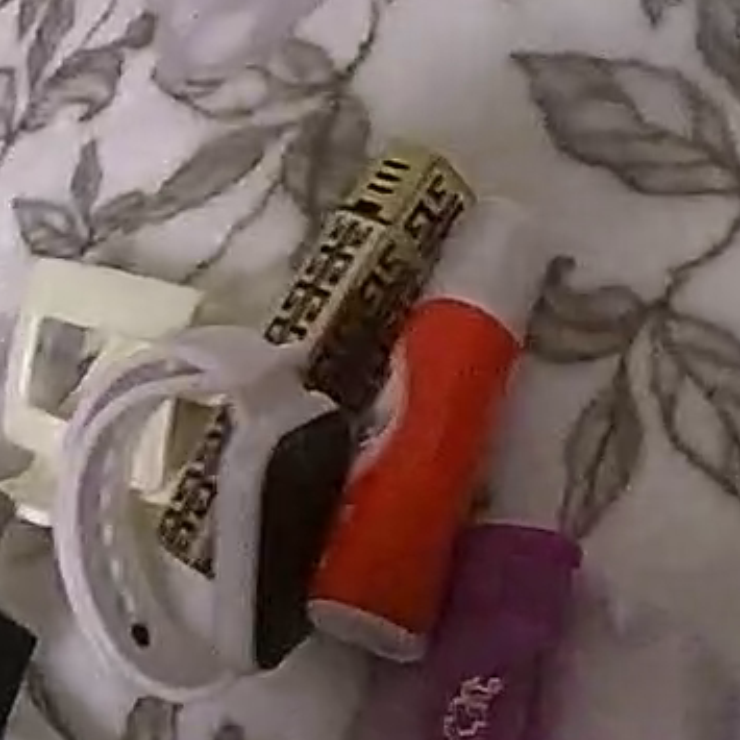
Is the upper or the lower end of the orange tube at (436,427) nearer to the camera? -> lower
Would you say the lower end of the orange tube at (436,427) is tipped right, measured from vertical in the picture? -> no
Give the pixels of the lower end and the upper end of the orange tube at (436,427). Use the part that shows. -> (368,651) and (520,208)
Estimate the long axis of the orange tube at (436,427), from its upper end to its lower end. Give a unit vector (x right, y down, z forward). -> (-0.36, 0.84, -0.41)
